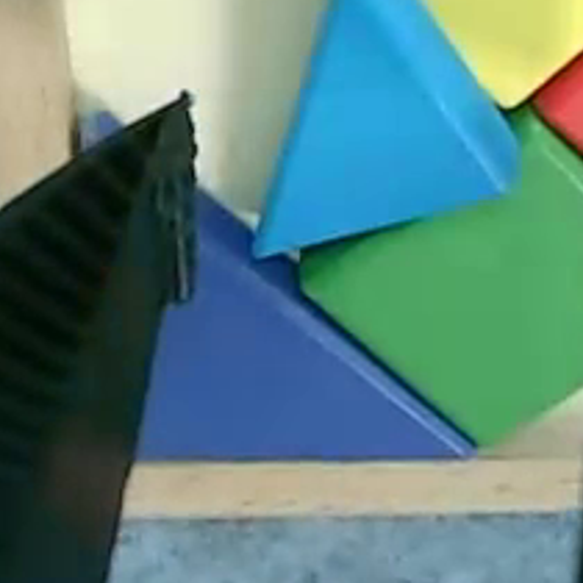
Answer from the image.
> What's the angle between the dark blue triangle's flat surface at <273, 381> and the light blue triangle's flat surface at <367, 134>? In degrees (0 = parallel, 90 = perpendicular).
12 degrees
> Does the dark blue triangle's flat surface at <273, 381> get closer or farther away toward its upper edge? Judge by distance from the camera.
Closer
